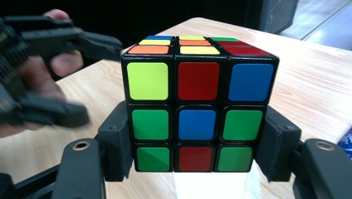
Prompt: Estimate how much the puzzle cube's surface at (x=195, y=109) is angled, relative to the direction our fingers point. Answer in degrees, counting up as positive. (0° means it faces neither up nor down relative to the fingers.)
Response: -6

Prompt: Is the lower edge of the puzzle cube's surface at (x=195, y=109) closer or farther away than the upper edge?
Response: farther away

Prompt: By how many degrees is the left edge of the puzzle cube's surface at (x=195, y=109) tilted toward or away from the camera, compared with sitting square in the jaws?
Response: away by 1°

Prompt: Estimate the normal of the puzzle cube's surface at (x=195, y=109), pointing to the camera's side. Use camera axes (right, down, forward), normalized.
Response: x=-0.01, y=0.40, z=-0.91

